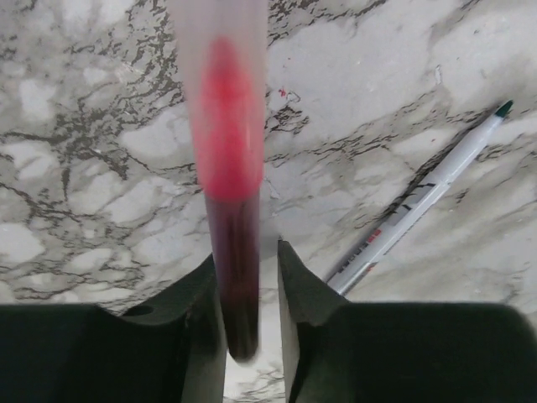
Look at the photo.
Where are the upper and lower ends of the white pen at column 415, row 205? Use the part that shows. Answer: column 512, row 101 and column 335, row 291
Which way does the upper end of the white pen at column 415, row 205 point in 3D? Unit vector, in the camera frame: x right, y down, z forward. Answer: x=0.53, y=-0.75, z=-0.39
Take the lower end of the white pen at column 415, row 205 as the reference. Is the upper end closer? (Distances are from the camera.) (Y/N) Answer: Y
